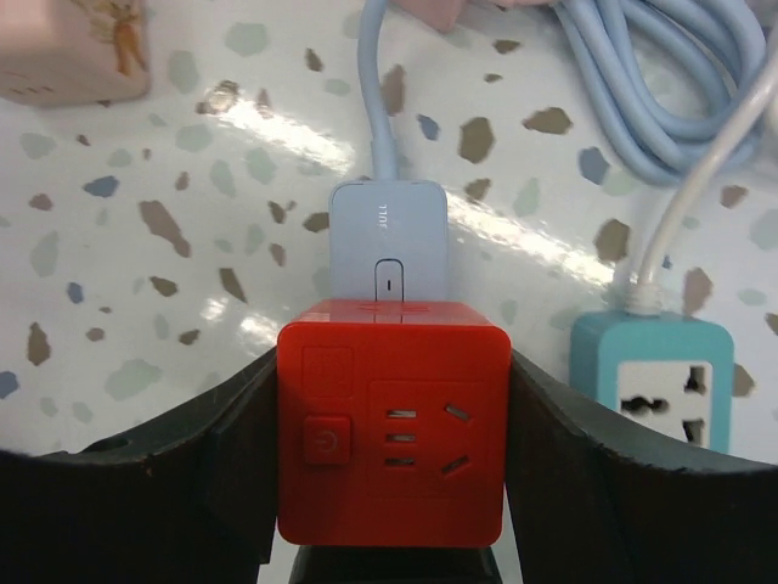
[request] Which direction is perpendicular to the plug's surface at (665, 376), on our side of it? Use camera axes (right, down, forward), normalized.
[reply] x=-0.07, y=0.05, z=-1.00
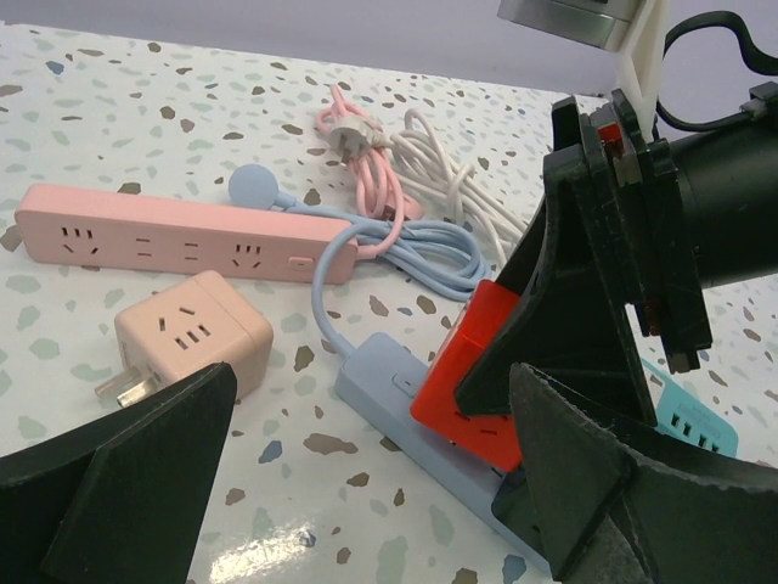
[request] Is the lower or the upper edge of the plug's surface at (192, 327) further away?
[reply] upper
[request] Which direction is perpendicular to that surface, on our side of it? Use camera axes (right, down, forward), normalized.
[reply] x=0.29, y=-0.63, z=-0.72
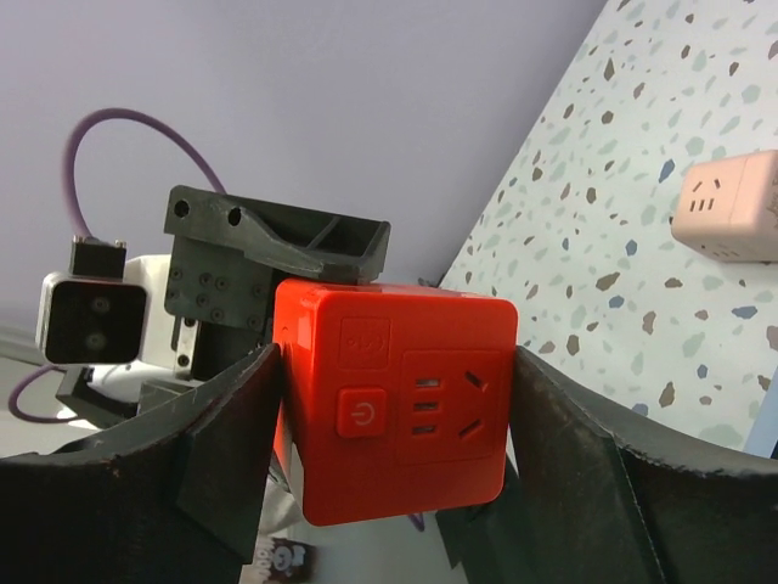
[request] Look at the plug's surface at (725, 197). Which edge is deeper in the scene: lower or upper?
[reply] upper
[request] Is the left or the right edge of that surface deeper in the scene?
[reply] left
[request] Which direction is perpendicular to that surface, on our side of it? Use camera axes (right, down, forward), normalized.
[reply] x=-0.88, y=-0.30, z=-0.36
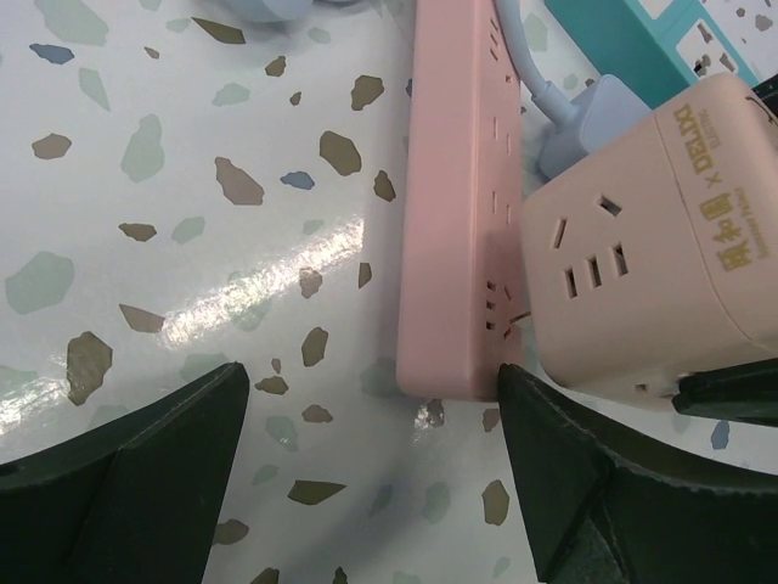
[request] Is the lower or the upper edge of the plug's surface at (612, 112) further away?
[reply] upper
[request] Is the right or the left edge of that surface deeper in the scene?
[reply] right
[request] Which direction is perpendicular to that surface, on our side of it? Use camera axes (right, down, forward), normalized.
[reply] x=0.43, y=-0.07, z=-0.90
